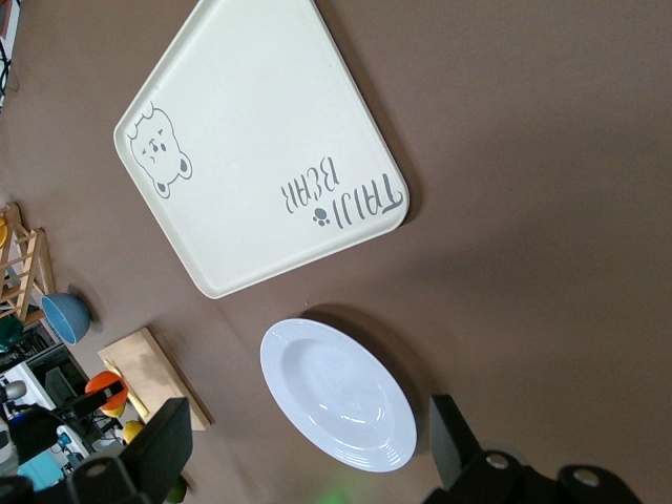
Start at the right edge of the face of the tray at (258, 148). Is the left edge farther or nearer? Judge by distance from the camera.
Farther
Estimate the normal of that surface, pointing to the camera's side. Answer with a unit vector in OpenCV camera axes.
(-0.55, 0.41, -0.72)
